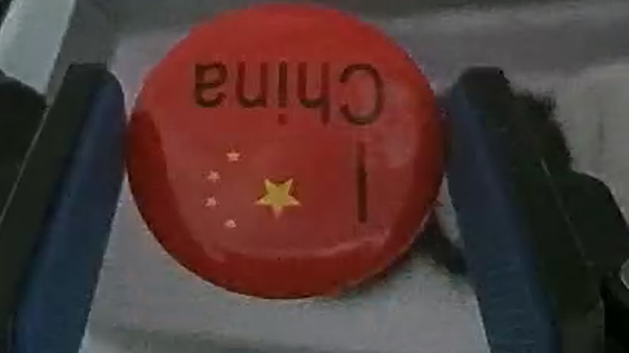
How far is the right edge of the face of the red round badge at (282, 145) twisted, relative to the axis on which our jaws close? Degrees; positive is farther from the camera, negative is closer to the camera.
0
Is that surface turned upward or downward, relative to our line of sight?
up
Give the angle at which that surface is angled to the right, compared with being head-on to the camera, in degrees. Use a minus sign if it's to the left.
0
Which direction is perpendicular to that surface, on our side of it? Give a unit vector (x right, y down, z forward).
(0.03, -0.26, -0.96)
